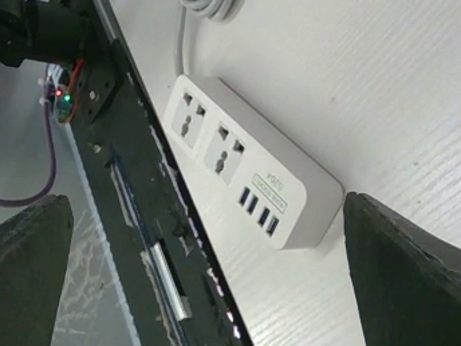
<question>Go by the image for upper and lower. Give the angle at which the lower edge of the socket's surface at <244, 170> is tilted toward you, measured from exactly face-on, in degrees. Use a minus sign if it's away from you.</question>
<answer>1</answer>
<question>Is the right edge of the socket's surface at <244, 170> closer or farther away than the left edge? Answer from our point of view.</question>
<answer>closer</answer>
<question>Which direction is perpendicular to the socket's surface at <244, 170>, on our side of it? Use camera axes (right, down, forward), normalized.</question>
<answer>[-0.76, -0.01, -0.65]</answer>
